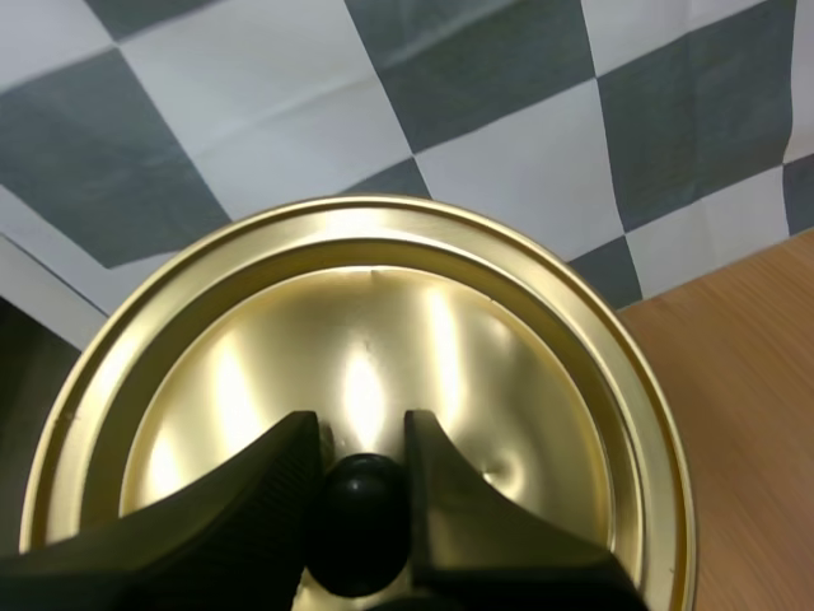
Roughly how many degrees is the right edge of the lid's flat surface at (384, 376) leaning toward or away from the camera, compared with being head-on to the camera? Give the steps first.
Normal (right, down, forward): x=-0.01, y=-0.20, z=-0.98
Result: 3° toward
